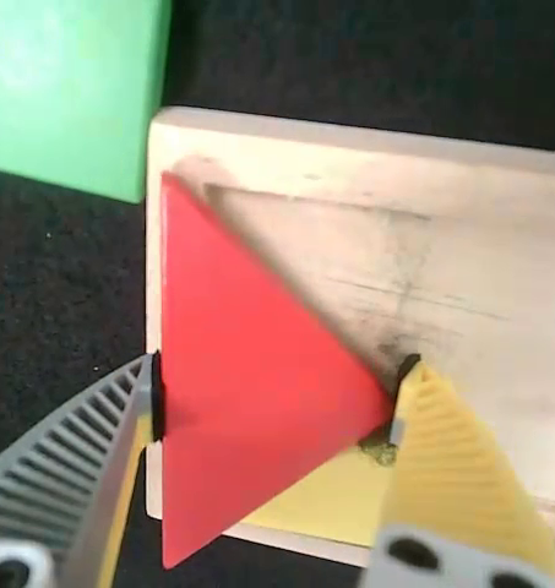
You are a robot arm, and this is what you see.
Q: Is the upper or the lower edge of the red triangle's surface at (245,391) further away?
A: the lower edge
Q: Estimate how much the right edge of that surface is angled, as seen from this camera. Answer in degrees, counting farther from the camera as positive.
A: 7
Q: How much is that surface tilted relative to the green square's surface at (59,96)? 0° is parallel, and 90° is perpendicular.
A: 16°
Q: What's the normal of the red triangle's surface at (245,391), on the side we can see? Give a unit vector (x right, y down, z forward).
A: (0.15, 0.43, -0.89)
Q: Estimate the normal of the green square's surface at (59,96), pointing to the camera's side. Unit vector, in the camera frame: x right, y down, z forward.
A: (-0.07, 0.58, -0.81)
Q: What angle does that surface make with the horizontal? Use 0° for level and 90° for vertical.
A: 1°
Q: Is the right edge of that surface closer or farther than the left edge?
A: closer
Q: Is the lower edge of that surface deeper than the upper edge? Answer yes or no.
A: yes
